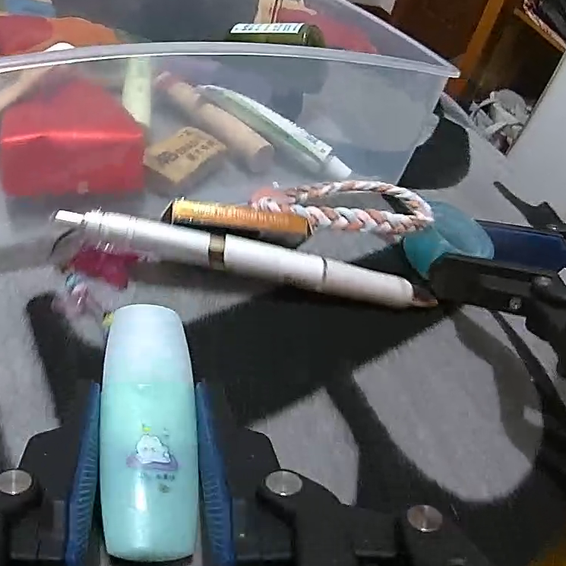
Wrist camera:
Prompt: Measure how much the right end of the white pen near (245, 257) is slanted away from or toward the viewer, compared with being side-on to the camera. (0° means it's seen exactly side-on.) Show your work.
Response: Ends: right (432, 302); left (55, 216)
Axis, left to right (right, down, forward): x=0.94, y=0.21, z=0.27
Result: Away by 13°

